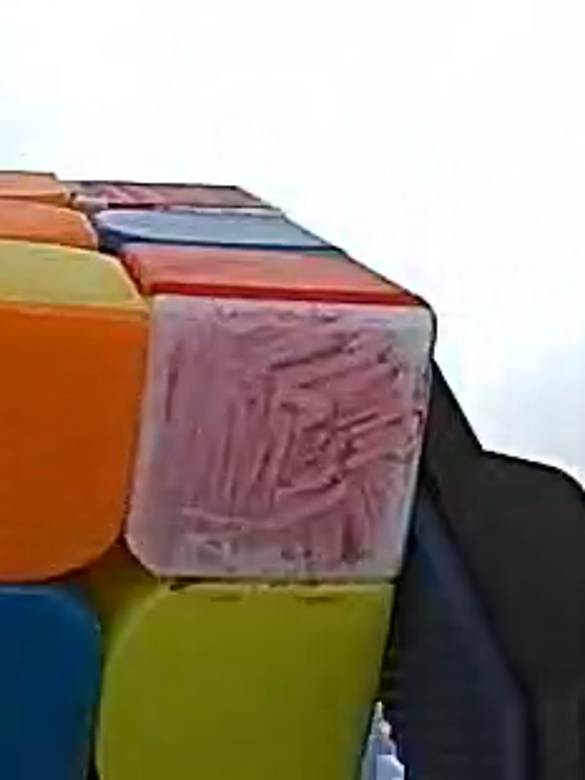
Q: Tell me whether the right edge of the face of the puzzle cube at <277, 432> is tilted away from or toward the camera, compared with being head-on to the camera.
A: Away
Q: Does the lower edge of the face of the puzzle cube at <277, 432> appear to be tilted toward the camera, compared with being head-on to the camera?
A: No
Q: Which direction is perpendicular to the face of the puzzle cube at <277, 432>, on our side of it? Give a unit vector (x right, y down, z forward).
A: [0.26, 0.25, -0.93]
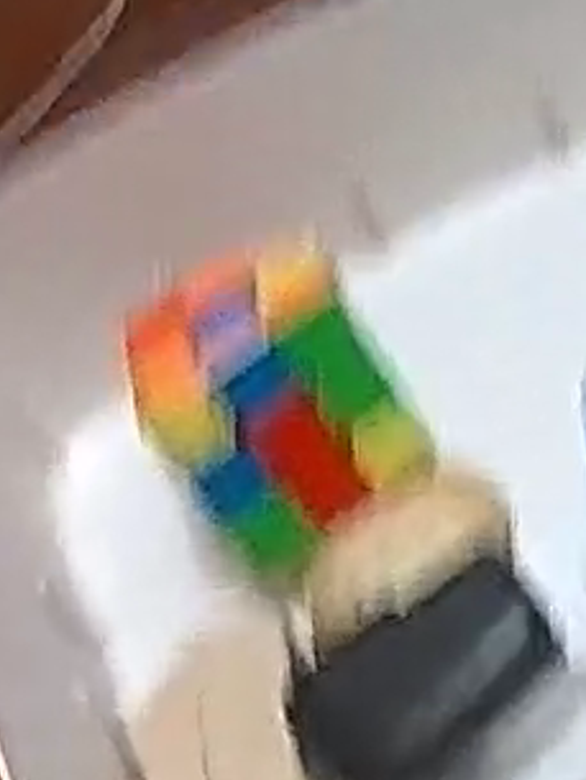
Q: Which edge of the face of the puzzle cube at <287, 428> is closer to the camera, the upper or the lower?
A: Upper
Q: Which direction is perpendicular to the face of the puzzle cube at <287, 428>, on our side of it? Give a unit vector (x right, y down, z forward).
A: [0.23, 0.37, -0.90]
